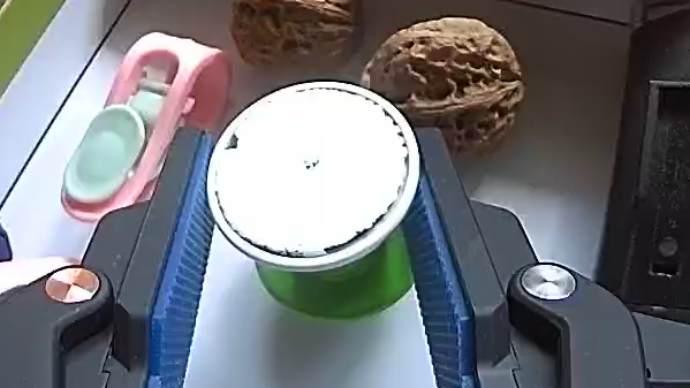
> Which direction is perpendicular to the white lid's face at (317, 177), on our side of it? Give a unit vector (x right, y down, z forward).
[-0.17, -0.39, -0.91]
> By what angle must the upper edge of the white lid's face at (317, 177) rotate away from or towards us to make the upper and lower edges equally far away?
Turn it 25 degrees towards us
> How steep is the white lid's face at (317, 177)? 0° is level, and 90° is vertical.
3 degrees
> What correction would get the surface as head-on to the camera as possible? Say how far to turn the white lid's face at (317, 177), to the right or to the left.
Turn it 13 degrees to the right
